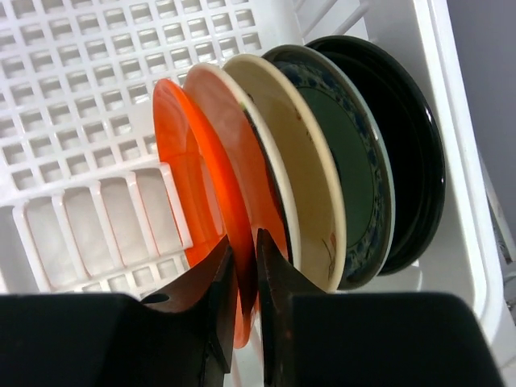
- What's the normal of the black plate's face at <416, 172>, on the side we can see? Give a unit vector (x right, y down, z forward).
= (-0.59, 0.20, -0.78)
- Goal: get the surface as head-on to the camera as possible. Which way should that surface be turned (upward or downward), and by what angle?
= Turn it upward by 8°
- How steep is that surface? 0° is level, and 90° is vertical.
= 47°
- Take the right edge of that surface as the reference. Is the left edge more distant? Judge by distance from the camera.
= Yes
